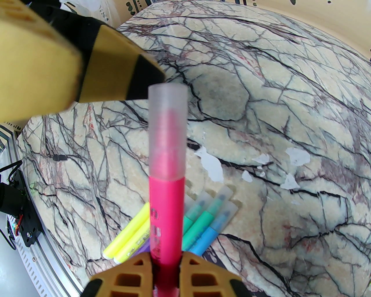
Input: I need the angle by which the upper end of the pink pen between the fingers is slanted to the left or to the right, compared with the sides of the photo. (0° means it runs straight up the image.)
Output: 0 deg
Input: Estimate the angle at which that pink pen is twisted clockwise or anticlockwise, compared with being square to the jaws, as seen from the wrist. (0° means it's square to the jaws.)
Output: clockwise by 1 deg
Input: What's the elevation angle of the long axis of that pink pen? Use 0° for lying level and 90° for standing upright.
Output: 30 deg
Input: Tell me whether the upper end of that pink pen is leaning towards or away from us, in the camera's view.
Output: towards us
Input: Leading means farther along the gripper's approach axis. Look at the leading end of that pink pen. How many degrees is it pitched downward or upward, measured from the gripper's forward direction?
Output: upward by 69 deg
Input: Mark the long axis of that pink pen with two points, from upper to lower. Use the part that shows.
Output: [168, 83] and [166, 296]
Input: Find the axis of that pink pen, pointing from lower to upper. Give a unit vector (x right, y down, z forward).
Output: [0.02, -1.00, -0.10]
